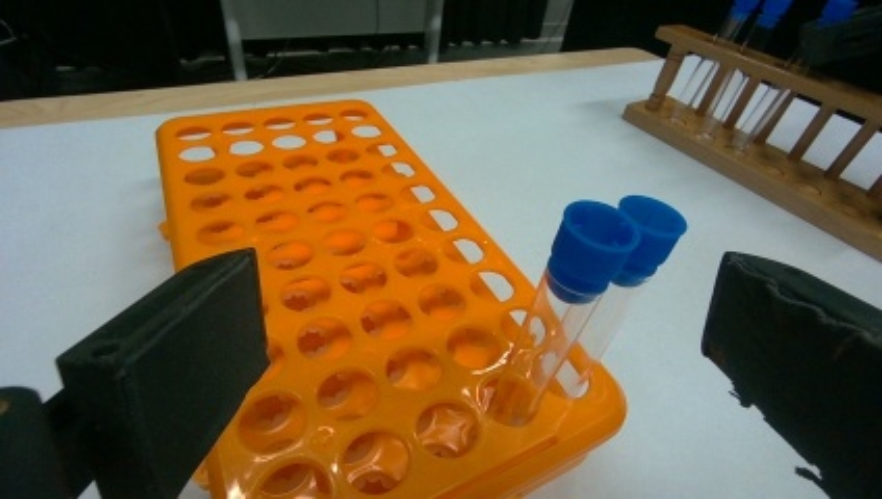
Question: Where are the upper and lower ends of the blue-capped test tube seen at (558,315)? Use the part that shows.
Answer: (612,208) and (503,423)

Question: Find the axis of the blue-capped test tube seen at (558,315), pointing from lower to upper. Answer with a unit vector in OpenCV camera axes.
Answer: [0.11, -0.69, -0.71]

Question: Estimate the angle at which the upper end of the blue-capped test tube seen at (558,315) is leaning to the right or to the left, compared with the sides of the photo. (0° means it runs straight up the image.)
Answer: to the right by 27 deg

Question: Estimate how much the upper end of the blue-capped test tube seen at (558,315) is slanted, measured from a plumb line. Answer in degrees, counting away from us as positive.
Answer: -4

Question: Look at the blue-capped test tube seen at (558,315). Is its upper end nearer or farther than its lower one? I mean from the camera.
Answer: nearer

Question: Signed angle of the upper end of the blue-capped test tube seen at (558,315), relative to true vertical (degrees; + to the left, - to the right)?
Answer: -2

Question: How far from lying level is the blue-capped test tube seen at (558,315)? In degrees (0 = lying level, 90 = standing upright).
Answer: 86 deg

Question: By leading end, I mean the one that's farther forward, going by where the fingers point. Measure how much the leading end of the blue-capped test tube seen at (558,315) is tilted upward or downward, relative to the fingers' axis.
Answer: downward by 62 deg

